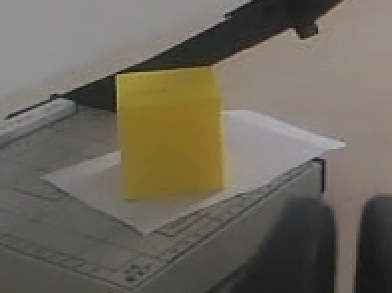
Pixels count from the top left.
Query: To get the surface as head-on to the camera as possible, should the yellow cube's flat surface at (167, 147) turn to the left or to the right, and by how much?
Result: turn it to the left by 4°
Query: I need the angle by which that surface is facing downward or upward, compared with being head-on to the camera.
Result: downward by 24°
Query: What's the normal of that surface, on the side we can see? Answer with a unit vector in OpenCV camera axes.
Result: (0.09, 0.41, -0.91)
